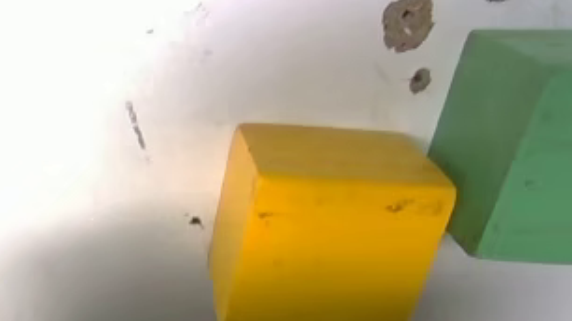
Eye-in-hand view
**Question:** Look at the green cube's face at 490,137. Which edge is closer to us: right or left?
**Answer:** Right

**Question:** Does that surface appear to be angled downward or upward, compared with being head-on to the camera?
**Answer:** Up

